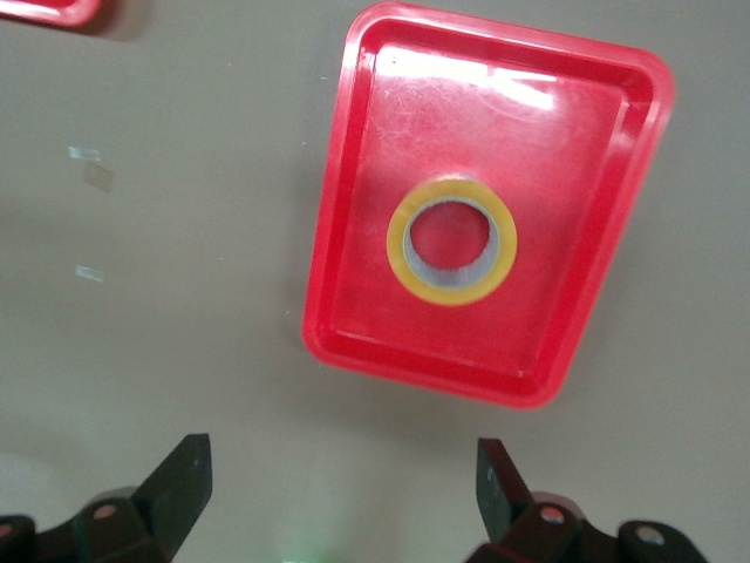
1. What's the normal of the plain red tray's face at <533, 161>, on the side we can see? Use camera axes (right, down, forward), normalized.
(-0.13, 0.33, -0.94)
